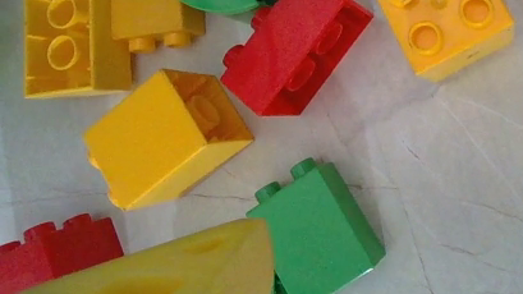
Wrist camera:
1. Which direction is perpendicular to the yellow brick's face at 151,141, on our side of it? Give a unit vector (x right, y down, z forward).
[-0.46, 0.05, -0.89]
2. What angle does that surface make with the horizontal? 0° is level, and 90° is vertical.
1°
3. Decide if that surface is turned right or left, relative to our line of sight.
left
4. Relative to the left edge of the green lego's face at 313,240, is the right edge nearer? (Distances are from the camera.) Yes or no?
yes
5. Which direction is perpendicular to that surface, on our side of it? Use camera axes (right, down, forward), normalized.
[-0.45, 0.05, -0.89]
